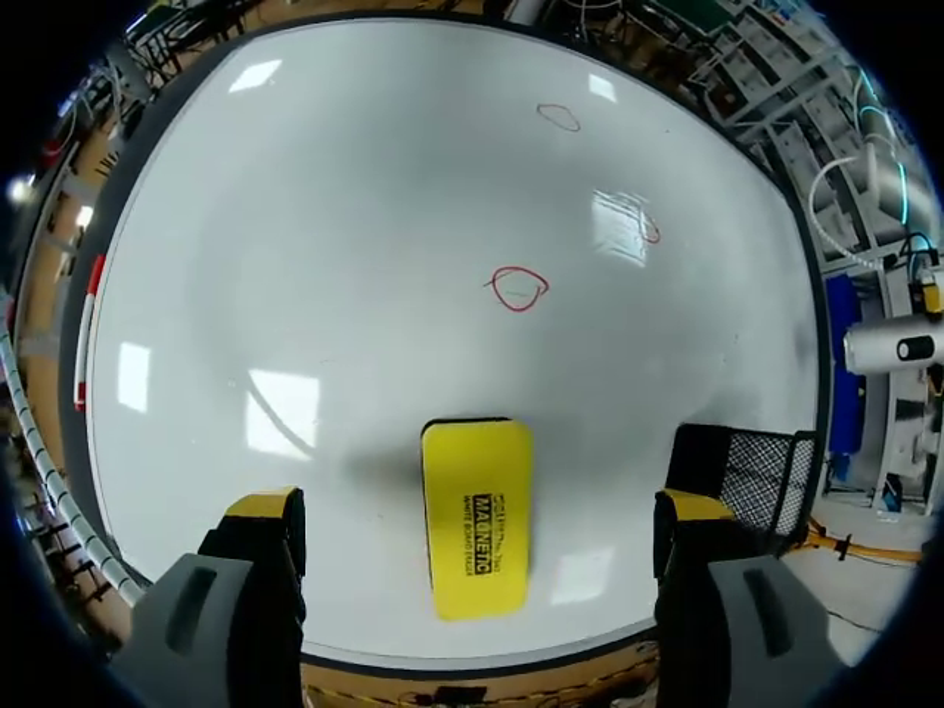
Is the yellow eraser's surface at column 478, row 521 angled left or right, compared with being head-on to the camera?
Right
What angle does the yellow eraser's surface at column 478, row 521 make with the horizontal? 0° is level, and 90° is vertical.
1°
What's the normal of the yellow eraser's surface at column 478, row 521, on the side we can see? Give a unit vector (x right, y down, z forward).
(0.17, -0.10, -0.98)
